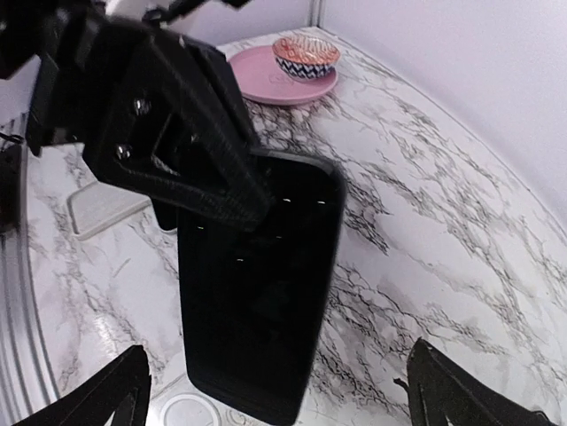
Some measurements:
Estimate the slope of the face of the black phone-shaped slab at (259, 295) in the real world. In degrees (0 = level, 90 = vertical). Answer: 55 degrees
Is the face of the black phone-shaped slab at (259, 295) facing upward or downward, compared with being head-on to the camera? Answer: Down
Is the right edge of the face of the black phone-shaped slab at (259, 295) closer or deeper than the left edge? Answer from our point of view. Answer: Closer
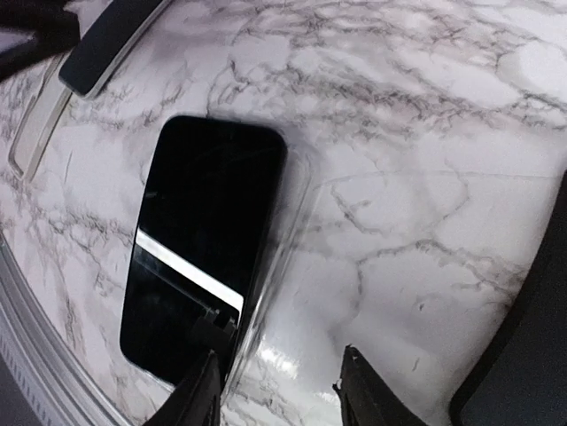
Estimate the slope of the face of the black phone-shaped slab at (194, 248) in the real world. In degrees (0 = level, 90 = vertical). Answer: 2 degrees
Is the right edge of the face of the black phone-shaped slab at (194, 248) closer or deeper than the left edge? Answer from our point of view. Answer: Closer
